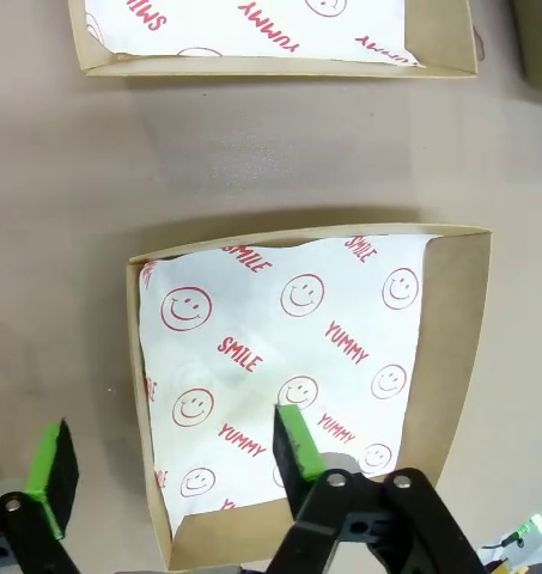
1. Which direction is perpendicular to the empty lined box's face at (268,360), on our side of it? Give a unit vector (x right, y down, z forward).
[0.30, 0.30, -0.91]
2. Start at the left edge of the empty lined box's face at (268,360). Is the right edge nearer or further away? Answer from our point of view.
Further away
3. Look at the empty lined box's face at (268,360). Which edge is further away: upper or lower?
The lower edge
